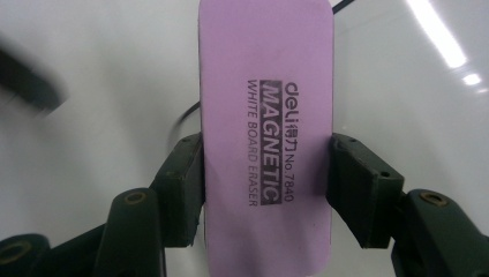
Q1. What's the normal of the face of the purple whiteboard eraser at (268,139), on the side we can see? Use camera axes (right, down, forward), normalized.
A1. (0.11, 0.09, -0.99)

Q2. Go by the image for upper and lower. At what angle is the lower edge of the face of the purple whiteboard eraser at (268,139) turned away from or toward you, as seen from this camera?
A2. 6 degrees away from me

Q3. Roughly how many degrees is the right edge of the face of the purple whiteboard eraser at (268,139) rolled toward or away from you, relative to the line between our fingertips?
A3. 6 degrees away from me

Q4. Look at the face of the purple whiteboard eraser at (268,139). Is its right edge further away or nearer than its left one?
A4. further away

